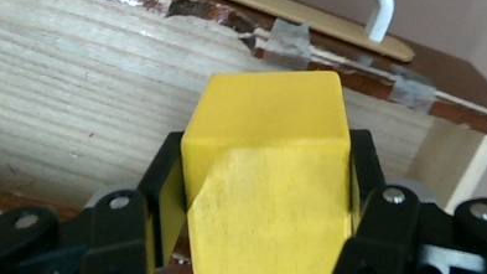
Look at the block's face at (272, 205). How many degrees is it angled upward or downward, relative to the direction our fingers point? down by 3 degrees
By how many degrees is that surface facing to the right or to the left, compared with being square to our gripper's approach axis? left by 1 degree
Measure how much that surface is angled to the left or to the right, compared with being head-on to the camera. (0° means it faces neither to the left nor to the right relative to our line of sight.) left by 4 degrees
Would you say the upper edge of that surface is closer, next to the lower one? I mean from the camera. yep
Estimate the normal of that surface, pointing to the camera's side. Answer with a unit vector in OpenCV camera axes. [-0.12, 0.46, -0.88]
